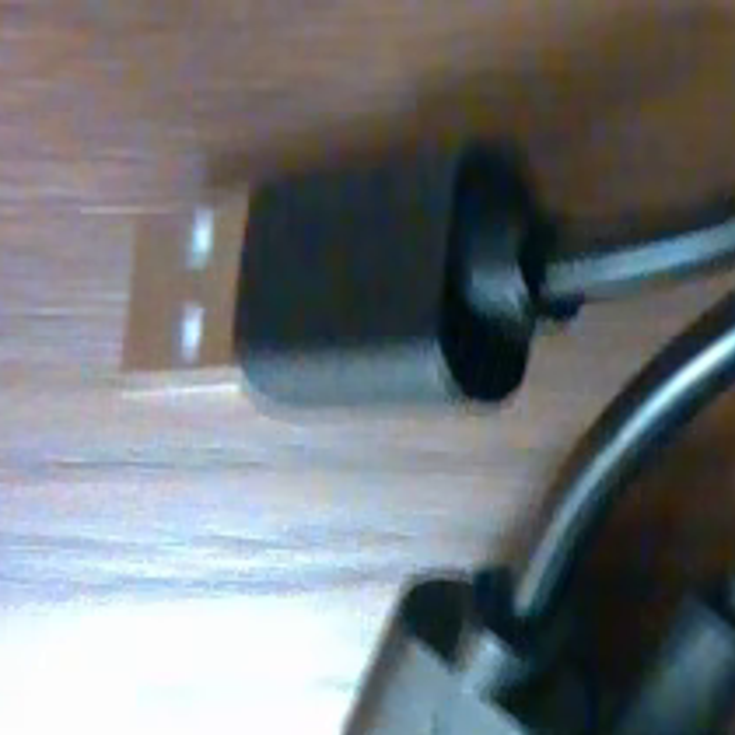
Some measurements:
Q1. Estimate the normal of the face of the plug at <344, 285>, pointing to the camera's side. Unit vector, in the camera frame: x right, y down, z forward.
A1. (-0.61, -0.20, -0.77)

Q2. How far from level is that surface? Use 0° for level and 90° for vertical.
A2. 25°

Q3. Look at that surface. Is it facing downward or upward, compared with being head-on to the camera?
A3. upward

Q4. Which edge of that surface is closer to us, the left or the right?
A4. the right edge

